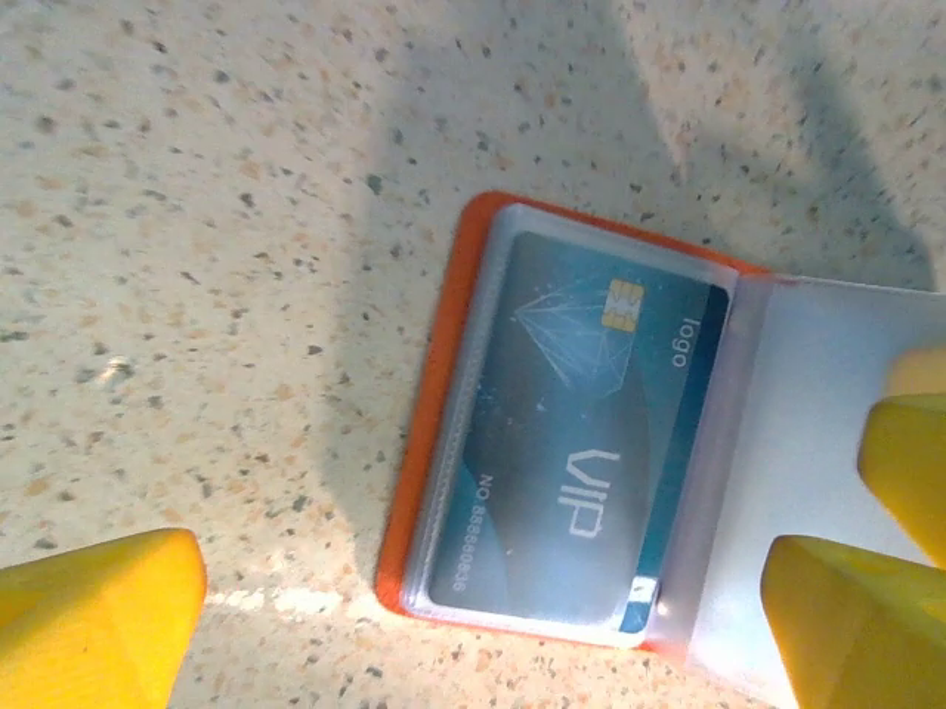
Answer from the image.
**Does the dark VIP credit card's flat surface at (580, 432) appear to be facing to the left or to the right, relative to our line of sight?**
To the right.

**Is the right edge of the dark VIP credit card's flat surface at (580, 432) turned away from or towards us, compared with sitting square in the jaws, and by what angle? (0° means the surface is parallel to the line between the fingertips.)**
Away from us by 11°.

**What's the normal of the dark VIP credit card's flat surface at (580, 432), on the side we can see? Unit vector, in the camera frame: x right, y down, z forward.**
[0.16, 0.05, -0.99]

